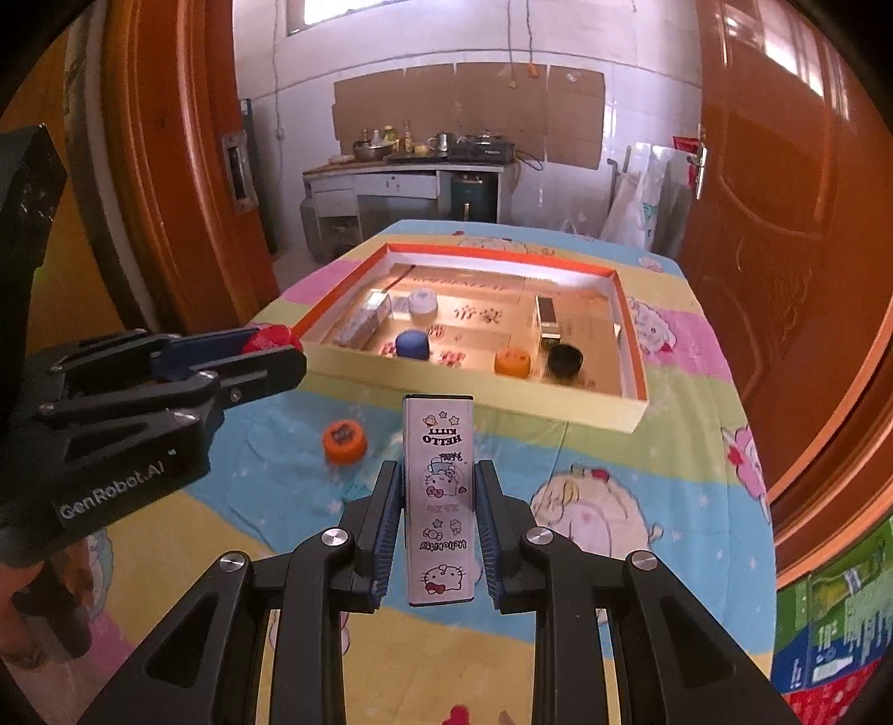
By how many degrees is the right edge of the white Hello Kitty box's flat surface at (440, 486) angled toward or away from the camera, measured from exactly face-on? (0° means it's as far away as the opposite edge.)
5 degrees away.
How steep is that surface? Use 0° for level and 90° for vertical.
32 degrees.
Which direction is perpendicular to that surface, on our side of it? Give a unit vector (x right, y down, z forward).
x=0.10, y=-0.32, z=-0.94
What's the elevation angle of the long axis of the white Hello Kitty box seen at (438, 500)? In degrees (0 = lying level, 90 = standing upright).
31 degrees.
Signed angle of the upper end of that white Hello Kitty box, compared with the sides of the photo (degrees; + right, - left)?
-1
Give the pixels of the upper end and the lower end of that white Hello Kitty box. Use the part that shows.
(436, 394) and (440, 605)
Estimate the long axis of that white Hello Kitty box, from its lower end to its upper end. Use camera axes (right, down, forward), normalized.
x=-0.03, y=-0.94, z=0.33
